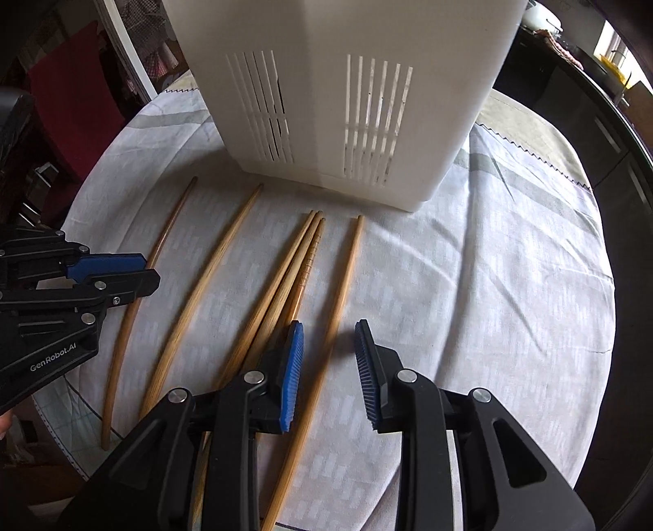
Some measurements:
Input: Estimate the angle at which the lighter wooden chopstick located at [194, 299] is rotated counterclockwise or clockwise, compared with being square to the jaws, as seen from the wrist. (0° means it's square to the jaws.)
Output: CW by 29°
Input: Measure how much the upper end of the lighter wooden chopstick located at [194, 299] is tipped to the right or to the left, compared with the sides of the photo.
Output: Right by 26°
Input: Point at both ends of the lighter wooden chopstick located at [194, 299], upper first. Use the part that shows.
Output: [262, 184] and [145, 420]
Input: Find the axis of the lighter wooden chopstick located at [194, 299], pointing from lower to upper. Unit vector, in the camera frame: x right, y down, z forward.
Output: (0.42, -0.86, 0.28)
